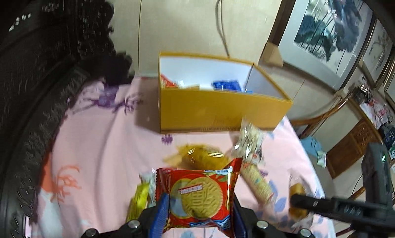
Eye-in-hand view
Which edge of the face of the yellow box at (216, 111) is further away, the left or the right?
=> right
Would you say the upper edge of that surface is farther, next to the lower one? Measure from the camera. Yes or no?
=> no
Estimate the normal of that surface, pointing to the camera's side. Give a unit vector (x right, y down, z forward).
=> [0.20, 0.69, -0.70]
